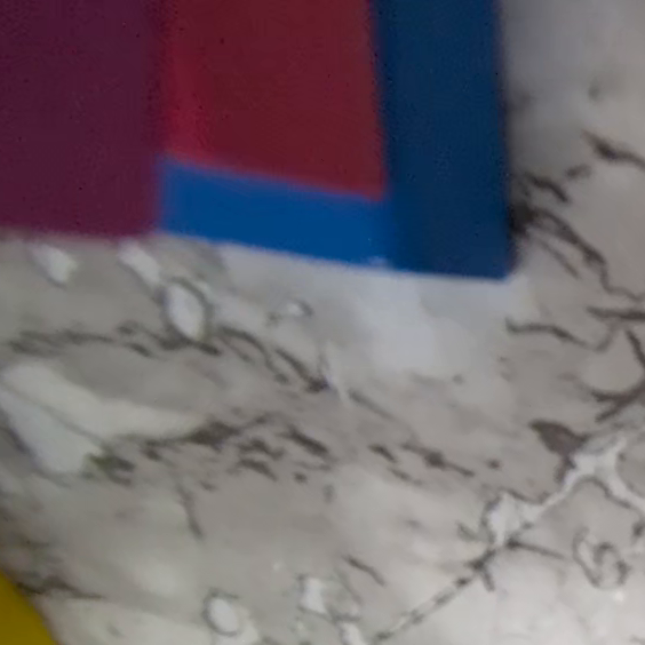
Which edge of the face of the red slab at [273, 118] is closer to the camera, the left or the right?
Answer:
the left edge
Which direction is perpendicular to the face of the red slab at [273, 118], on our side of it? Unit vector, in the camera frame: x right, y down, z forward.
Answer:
[0.63, 0.09, -0.77]
